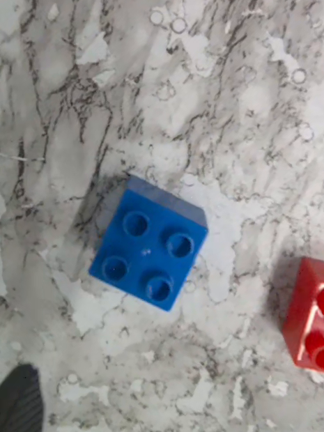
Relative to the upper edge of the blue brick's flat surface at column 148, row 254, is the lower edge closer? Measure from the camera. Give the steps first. Normal (right, down, forward): (0.08, 0.32, -0.94)
Result: No
